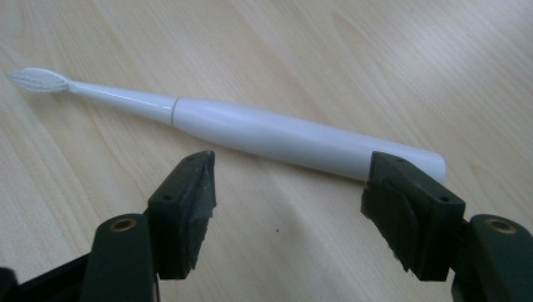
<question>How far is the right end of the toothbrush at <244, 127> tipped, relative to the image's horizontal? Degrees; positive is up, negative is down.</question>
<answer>-13</answer>
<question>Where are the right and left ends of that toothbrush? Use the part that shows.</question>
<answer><445, 175> and <9, 72></answer>
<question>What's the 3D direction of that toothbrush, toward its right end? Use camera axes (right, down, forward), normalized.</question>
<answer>(0.97, 0.23, 0.01)</answer>
